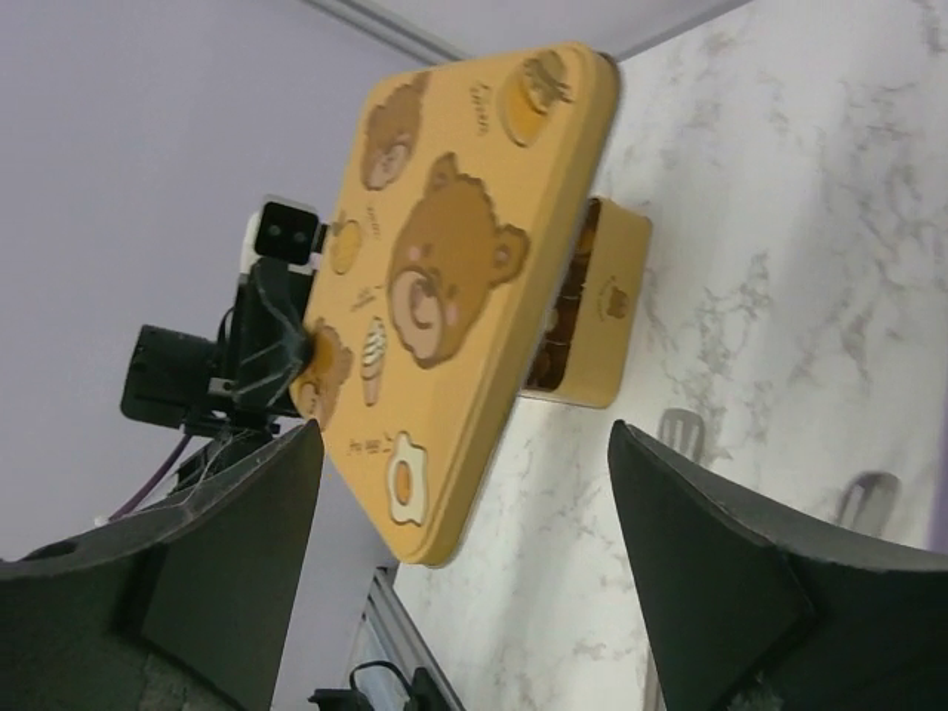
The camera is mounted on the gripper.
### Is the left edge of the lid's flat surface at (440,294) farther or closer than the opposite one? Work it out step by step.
Normal (right, down, forward): x=-0.78, y=-0.18, z=-0.60
Result: Farther.

